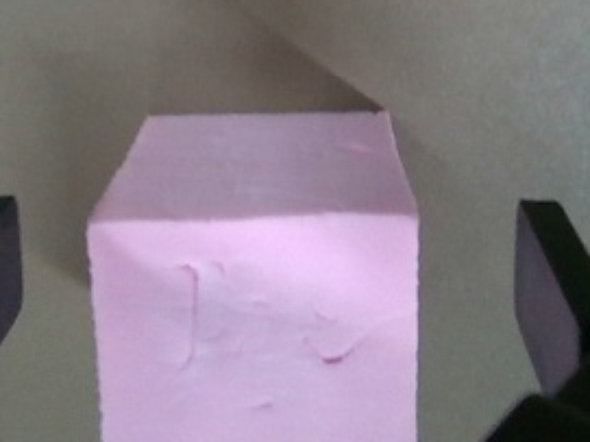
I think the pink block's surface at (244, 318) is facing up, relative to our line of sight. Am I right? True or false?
False.
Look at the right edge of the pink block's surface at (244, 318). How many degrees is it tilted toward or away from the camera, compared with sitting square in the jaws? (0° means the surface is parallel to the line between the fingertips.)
Away by 2 deg.
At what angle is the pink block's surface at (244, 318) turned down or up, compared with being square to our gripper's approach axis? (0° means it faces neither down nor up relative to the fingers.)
0 deg.
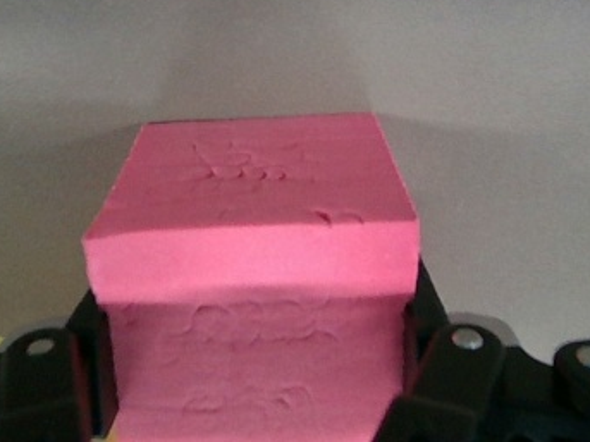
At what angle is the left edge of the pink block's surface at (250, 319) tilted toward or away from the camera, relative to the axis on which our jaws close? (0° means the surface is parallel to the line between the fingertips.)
Toward by 1 deg.
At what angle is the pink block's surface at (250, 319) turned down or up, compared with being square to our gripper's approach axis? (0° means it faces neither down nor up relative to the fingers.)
Down by 5 deg.
